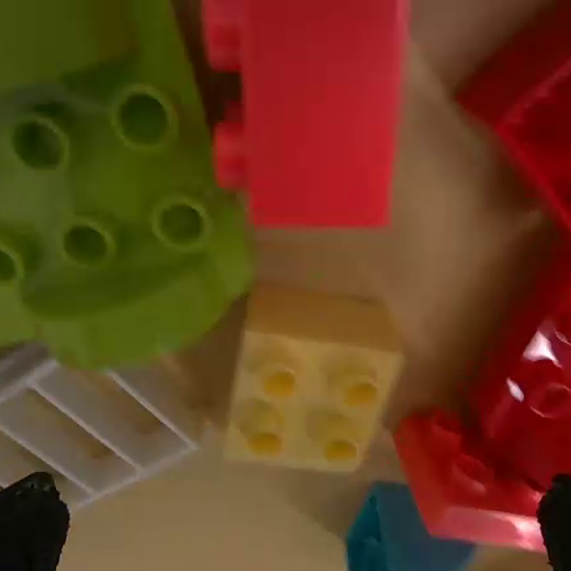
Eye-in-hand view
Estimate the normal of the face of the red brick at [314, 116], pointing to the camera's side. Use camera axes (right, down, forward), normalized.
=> [0.01, 0.47, -0.88]
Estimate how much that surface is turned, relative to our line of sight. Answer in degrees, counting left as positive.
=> -4
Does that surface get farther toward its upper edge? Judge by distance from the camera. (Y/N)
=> N
